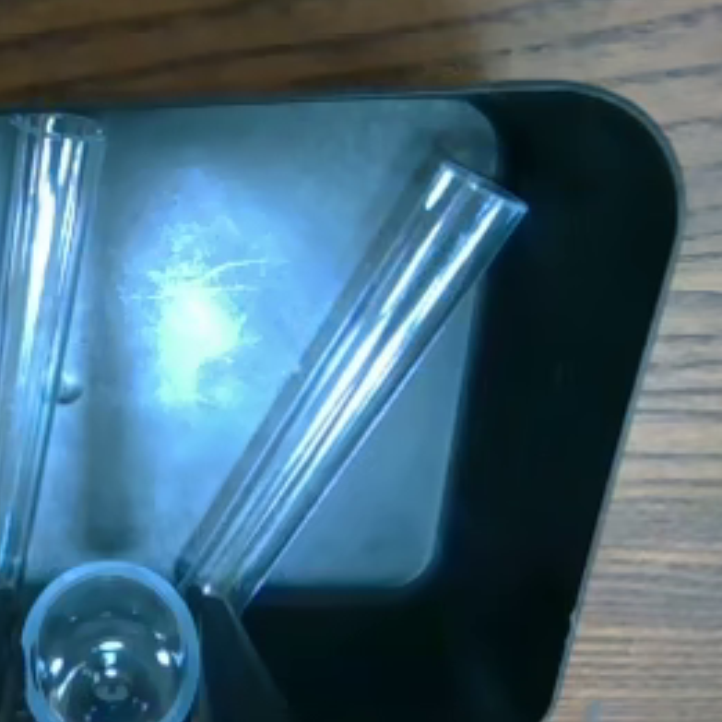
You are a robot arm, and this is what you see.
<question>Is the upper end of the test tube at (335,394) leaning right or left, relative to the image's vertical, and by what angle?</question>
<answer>Right by 33°</answer>
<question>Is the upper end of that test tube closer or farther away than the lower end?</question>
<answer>Closer</answer>
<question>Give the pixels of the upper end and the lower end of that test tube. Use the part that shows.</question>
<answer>(476,176) and (201,600)</answer>
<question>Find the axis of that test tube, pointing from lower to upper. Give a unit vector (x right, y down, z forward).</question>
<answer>x=0.51, y=-0.81, z=-0.30</answer>
